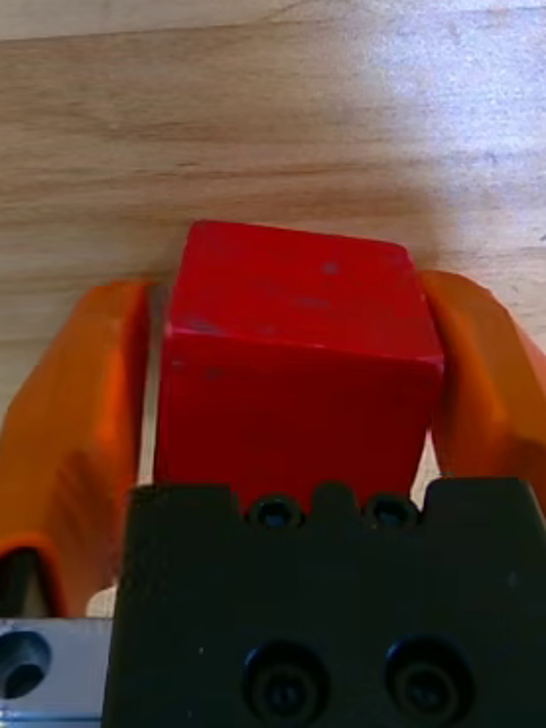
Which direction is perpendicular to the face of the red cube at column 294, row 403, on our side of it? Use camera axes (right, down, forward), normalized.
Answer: x=0.01, y=0.57, z=-0.82
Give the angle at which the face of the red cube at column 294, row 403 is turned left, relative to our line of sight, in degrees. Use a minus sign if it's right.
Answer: -2
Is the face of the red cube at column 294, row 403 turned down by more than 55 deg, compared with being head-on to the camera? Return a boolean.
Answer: false
